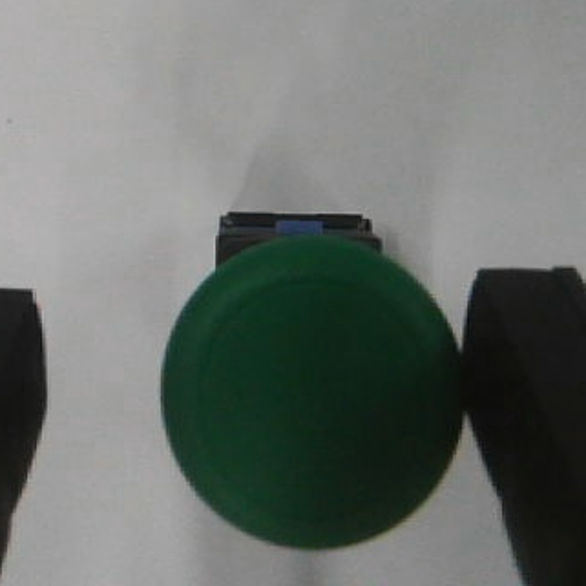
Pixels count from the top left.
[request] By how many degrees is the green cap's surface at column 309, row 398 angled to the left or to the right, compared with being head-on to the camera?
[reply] 0 degrees.
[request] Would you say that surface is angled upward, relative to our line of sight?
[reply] No.
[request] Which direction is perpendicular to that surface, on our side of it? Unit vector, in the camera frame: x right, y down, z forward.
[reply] (-0.01, 0.12, -0.99)
